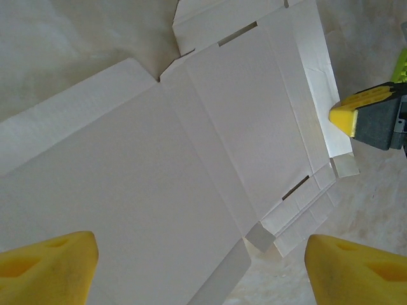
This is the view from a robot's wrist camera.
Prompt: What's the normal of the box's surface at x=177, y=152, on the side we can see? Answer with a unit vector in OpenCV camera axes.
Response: x=0.49, y=0.14, z=-0.86

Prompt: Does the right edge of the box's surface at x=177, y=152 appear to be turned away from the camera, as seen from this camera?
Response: Yes

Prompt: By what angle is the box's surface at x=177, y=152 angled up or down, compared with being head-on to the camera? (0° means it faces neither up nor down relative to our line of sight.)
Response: Down by 9°

